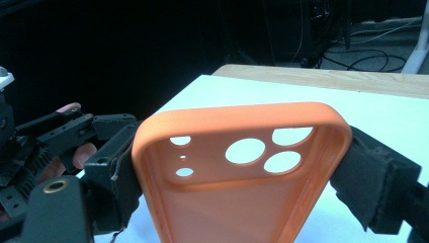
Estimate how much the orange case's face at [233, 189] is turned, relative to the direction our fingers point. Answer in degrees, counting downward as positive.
15
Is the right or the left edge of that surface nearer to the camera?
The left edge.
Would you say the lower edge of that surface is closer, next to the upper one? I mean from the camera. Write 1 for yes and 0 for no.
0
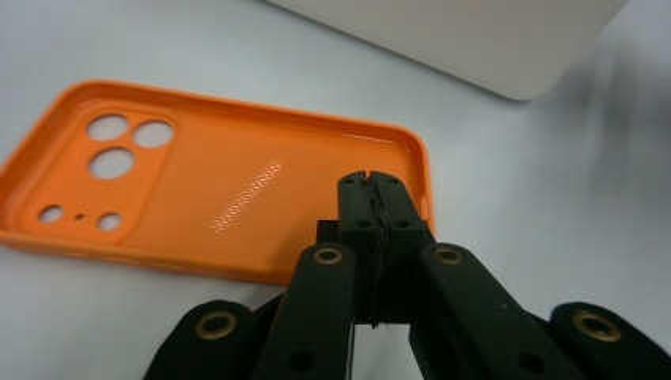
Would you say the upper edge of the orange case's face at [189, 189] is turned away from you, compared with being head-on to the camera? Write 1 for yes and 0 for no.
1
